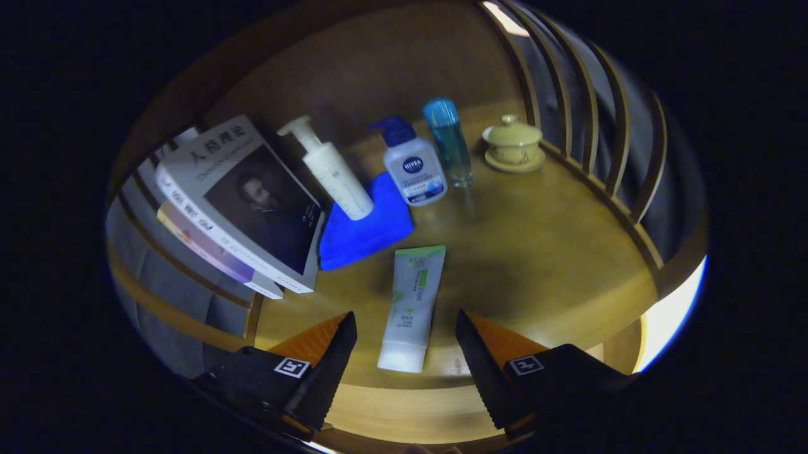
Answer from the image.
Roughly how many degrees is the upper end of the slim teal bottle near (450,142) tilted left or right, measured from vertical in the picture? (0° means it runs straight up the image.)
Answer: 18 degrees left
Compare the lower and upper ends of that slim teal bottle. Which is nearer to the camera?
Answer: upper
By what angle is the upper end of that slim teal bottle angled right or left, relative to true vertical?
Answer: 2 degrees right
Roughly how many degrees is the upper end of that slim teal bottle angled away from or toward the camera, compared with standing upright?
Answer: 3 degrees toward
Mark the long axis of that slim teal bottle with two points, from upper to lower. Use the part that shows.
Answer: (434,98) and (463,188)
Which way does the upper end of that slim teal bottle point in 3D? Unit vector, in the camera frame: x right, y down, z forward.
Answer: [-0.36, -0.55, -0.75]
